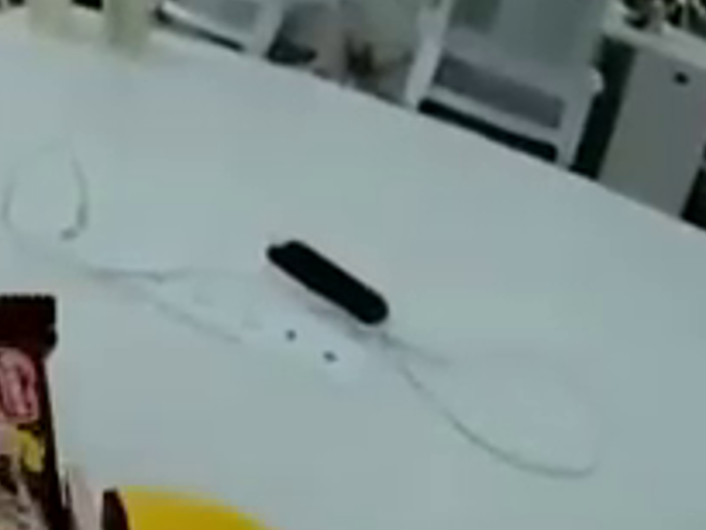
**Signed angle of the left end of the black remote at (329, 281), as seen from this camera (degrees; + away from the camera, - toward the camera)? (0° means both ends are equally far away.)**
23

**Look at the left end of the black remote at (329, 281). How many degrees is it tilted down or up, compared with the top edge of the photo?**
Up by 35 degrees.

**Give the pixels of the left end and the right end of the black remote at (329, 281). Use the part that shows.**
(271, 241) and (386, 320)

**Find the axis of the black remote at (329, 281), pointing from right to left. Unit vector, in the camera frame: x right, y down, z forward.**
x=-0.78, y=-0.50, z=0.38

